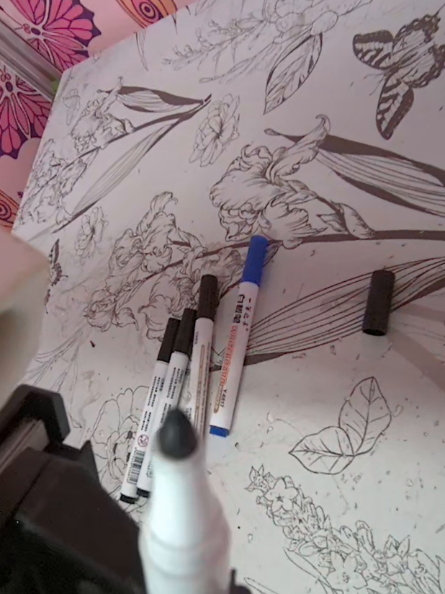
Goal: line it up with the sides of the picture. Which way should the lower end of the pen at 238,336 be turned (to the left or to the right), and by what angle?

turn it right by 12°

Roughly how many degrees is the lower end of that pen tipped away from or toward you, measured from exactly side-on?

toward by 14°

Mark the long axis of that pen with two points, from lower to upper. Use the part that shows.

217,435 and 260,236

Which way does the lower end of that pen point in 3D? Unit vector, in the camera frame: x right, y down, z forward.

x=-0.22, y=0.93, z=-0.30

